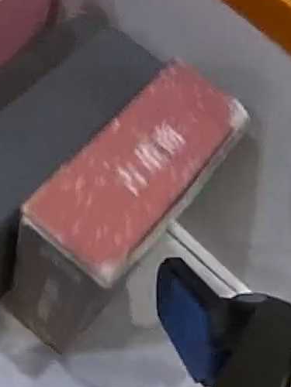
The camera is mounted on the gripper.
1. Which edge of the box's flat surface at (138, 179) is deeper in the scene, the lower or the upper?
Upper.
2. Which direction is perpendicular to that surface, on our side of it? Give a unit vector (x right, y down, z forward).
(0.25, -0.36, -0.90)
